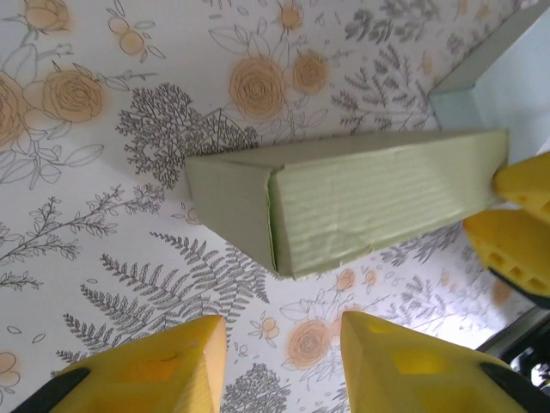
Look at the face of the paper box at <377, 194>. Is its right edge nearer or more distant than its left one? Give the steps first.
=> Normal (right, down, forward): x=0.47, y=0.09, z=-0.88
Result: more distant
